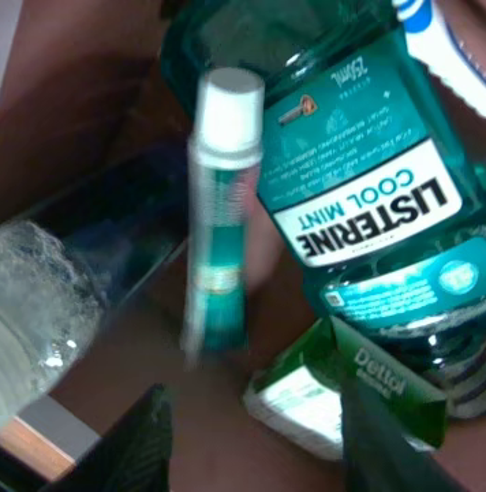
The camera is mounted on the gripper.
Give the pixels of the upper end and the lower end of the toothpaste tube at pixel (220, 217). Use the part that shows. (228, 68) and (212, 362)
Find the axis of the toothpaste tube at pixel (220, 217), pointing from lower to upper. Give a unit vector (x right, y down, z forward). (0.08, -0.71, -0.70)
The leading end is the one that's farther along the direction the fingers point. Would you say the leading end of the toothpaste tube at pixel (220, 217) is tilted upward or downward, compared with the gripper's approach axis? Down.
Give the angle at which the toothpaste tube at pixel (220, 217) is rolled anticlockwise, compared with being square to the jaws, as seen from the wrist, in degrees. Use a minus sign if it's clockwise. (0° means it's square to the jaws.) -5
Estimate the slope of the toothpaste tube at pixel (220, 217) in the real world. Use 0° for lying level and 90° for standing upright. 14°.
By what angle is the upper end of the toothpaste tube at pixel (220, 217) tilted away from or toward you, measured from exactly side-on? 47° toward.
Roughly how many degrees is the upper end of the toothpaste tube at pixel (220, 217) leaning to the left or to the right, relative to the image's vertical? 3° right.
